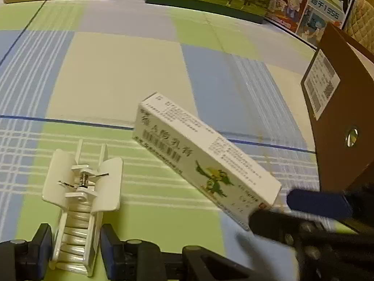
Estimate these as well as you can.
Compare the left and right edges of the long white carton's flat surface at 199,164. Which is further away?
The left edge.
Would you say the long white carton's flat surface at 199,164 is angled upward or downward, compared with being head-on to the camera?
Downward.
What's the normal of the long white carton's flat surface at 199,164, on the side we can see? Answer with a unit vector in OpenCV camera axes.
x=-0.52, y=0.46, z=-0.72
